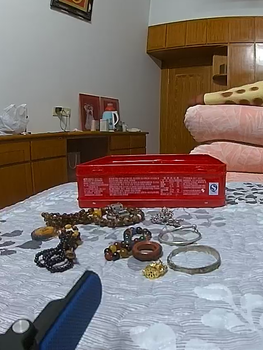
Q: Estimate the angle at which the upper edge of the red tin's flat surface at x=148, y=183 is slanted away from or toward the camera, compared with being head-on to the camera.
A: 9° toward the camera
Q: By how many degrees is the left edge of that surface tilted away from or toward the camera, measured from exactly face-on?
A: 5° away from the camera
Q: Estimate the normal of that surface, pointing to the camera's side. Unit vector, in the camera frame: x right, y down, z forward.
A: [-0.16, 0.13, -0.98]
